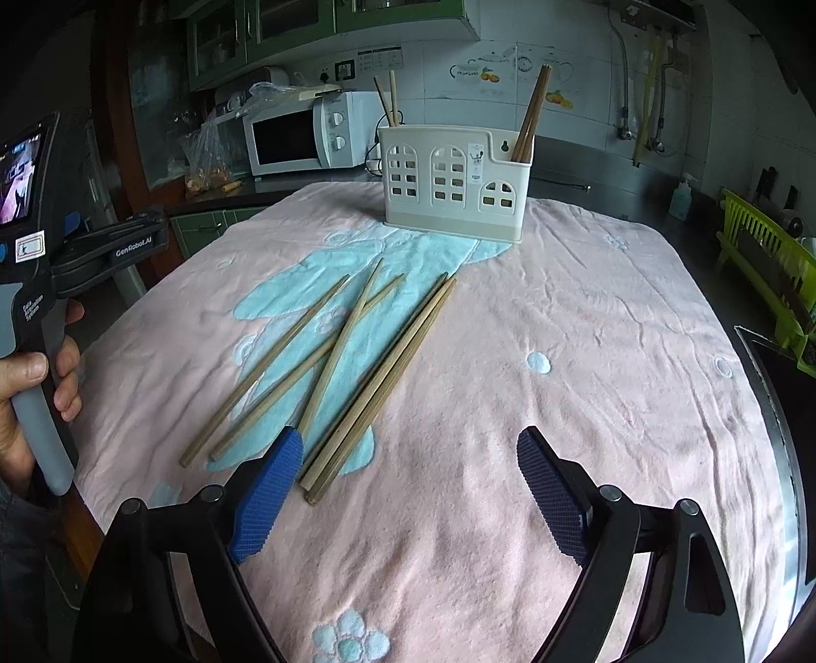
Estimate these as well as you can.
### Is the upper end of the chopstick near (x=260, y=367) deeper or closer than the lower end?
deeper

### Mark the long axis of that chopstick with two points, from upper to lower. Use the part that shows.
(x=349, y=275) and (x=181, y=465)

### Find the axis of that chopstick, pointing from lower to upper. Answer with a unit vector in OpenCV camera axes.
[0.38, -0.61, 0.70]

